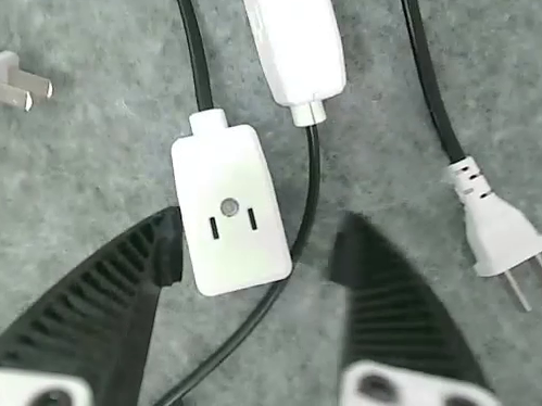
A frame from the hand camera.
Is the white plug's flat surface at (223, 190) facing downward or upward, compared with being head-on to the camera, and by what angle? Up by 6°.
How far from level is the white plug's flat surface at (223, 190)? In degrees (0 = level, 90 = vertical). 13°.
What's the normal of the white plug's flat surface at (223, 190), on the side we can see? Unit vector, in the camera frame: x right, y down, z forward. [0.11, -0.09, -0.99]
